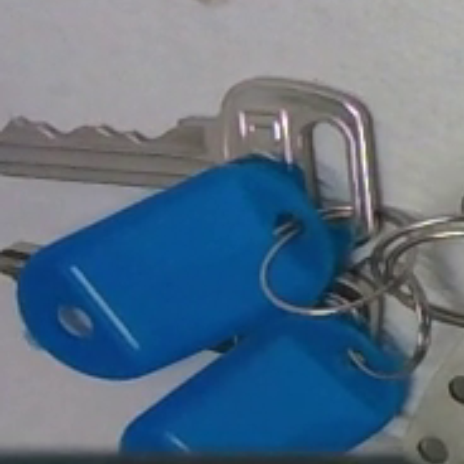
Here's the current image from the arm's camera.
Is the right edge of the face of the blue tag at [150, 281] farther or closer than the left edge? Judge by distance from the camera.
closer

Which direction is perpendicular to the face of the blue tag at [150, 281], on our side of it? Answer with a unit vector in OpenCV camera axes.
x=-0.62, y=0.32, z=-0.72

